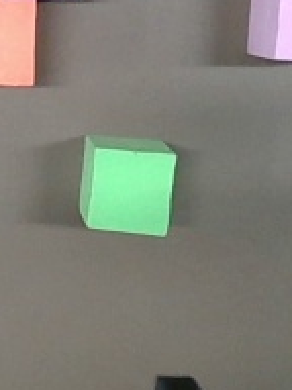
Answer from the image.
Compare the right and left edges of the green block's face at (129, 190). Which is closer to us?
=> left
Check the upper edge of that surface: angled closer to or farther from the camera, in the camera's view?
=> closer
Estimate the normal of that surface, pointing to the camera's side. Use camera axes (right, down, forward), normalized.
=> (0.18, 0.22, -0.96)
